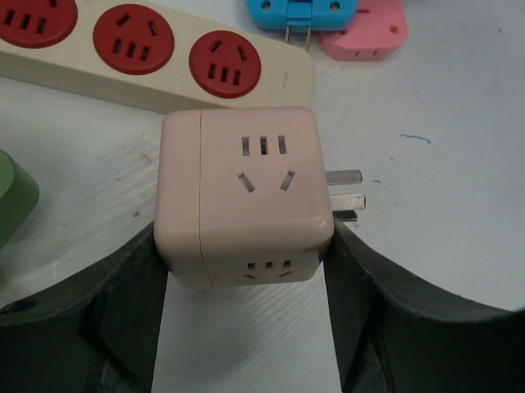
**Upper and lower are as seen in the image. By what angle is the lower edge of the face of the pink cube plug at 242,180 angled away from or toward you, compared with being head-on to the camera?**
27° toward me

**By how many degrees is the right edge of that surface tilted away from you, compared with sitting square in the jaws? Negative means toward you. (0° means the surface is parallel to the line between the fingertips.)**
2

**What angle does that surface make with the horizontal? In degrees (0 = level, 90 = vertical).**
21°

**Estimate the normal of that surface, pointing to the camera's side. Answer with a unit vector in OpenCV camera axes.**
x=0.02, y=-0.41, z=-0.91

